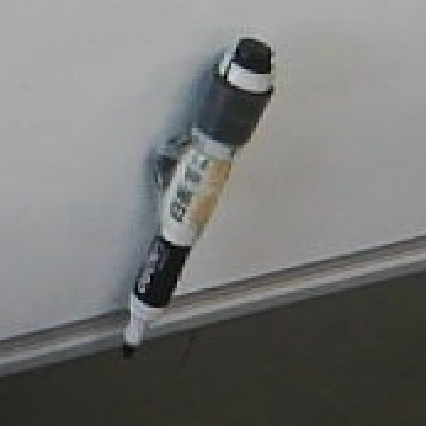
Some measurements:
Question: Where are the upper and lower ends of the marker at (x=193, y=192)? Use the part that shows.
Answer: (x=256, y=40) and (x=126, y=355)

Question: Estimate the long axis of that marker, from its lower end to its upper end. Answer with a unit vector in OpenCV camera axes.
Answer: (0.33, -0.76, -0.56)

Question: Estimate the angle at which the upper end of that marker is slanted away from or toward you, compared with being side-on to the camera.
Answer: 35° toward

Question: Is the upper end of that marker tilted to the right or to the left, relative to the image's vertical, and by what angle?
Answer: 22° right

